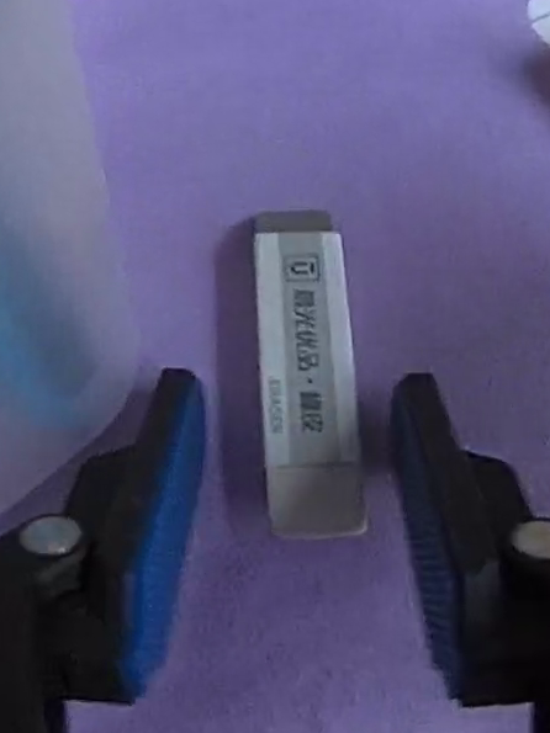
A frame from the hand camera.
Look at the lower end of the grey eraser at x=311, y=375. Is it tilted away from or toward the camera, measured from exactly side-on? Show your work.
Ends: lower x=317, y=540; upper x=304, y=210
Axis, upper to lower (right, down, forward): (0.01, 0.93, -0.38)
Result: Toward.
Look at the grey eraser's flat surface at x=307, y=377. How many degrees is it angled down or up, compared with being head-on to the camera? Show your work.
Normal (right, down, forward): (0.03, -0.37, -0.93)
Result: Up by 21 degrees.
